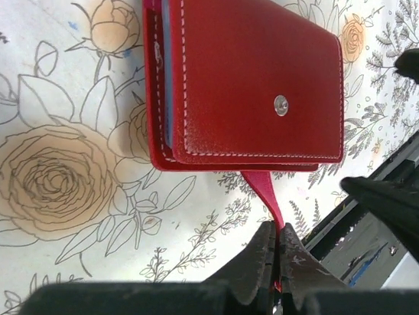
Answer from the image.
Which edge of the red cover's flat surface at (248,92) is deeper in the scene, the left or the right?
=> Right
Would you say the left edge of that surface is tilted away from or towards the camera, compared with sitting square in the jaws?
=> Towards
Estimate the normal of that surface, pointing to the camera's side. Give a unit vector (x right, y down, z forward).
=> x=0.57, y=-0.01, z=-0.82
